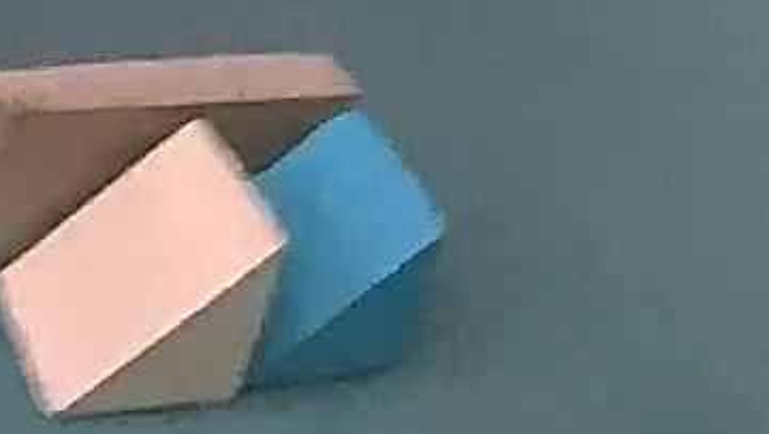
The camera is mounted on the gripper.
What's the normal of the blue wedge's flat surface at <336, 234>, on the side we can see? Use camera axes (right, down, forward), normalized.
(-0.32, -0.50, -0.81)
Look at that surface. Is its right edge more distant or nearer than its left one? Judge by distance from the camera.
nearer
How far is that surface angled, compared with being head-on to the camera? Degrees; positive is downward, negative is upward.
-31
